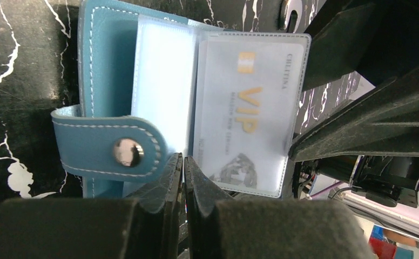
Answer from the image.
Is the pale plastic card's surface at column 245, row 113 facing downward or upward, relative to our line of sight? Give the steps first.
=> Normal (right, down, forward): [-0.23, 0.21, -0.95]
Result: Down.
